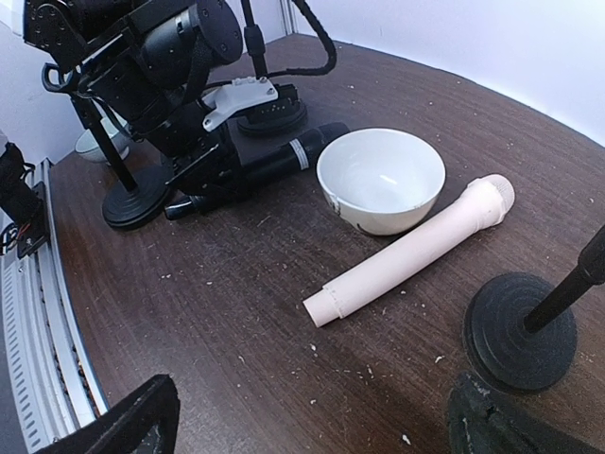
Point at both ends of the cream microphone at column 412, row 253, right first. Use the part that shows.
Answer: column 511, row 184 and column 310, row 315
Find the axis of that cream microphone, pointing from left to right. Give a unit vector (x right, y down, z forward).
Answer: (0.87, -0.47, 0.14)
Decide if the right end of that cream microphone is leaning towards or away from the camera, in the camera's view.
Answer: away
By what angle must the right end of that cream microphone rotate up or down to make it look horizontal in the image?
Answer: turn it 33 degrees down
